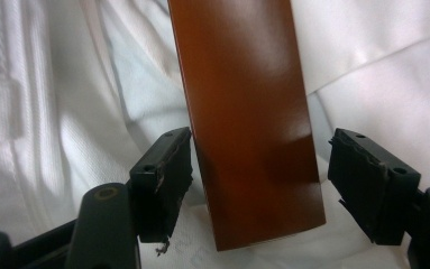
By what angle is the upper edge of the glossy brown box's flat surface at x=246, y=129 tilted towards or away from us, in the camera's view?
Towards by 2 degrees.
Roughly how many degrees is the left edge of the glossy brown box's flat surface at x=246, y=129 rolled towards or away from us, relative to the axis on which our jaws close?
Towards by 3 degrees.
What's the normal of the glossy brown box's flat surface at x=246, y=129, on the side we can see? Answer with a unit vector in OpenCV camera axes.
[-0.03, 0.06, -1.00]
